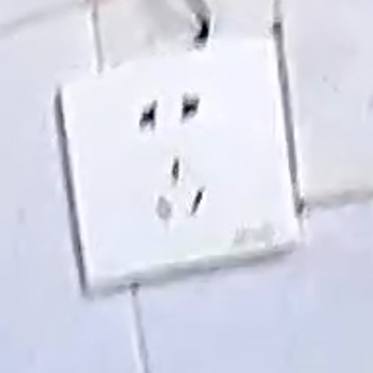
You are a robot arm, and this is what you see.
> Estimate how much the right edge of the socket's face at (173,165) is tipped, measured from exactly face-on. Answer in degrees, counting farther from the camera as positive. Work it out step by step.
Normal (right, down, forward): x=-0.43, y=-0.04, z=-0.90
Result: -26
